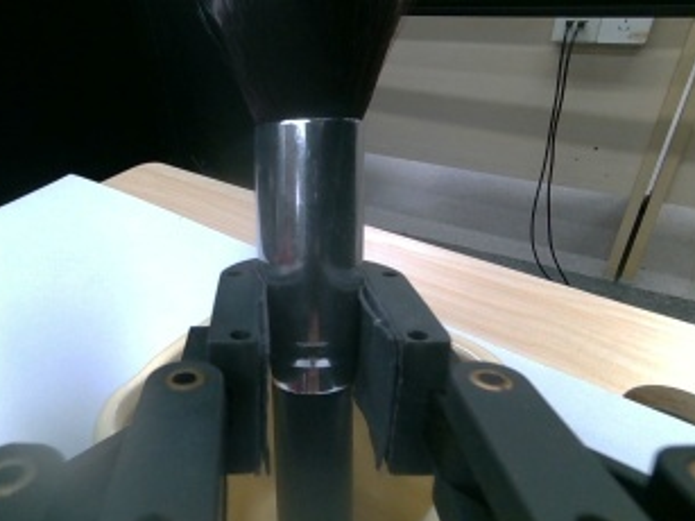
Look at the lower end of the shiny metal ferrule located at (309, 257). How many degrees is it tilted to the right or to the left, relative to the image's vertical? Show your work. Ends: lower (314, 393); upper (304, 119)
Result: 2° right
